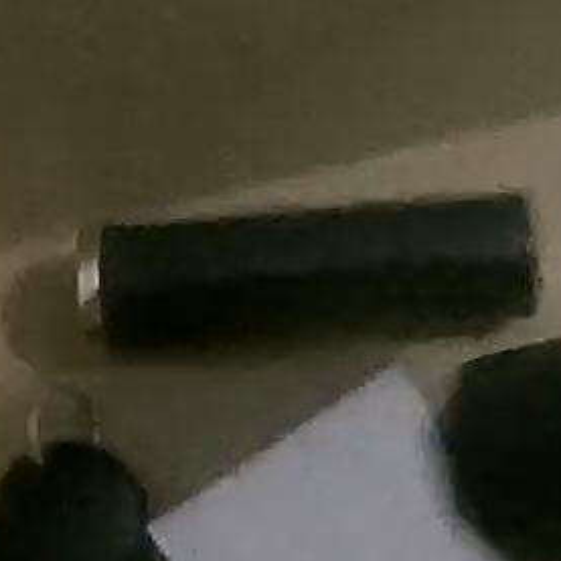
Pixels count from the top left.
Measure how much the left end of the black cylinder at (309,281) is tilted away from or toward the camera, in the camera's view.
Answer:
Away by 1 degree
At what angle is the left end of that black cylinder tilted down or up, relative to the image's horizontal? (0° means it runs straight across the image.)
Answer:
Down by 6 degrees
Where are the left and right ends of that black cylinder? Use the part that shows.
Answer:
(79,309) and (541,256)
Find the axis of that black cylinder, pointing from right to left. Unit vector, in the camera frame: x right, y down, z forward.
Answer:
x=-0.99, y=0.11, z=0.03
